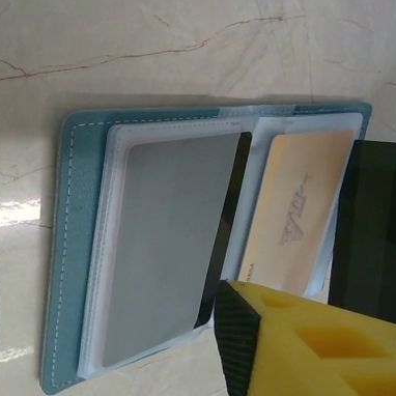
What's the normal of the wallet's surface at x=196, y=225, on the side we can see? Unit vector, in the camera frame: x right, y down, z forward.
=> [0.65, 0.41, -0.65]
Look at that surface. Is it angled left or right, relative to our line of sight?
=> Right
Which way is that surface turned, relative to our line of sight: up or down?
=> Down
